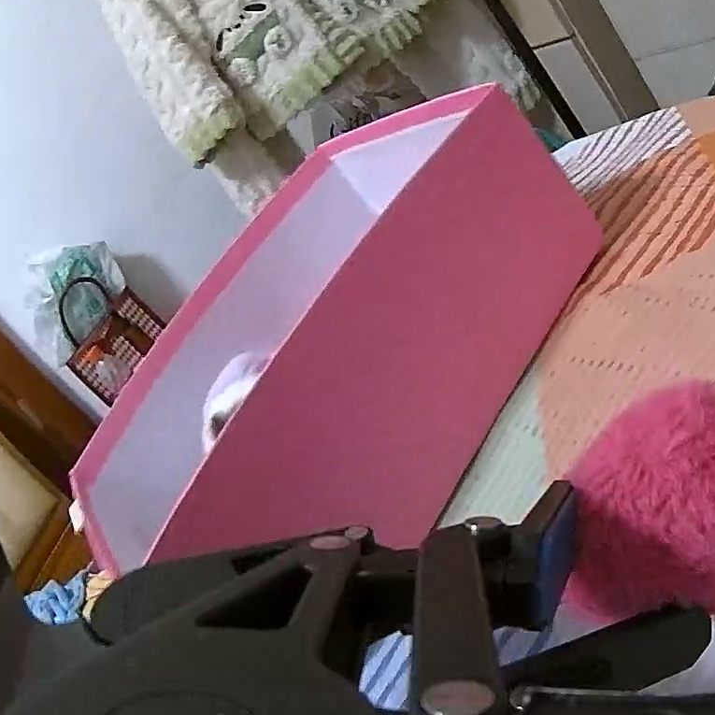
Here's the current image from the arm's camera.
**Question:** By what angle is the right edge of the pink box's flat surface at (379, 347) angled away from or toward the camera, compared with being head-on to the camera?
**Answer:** 31° away

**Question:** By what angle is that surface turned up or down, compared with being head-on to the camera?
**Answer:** 3° down

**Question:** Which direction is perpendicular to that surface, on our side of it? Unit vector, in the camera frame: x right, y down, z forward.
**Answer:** x=0.48, y=0.06, z=-0.88

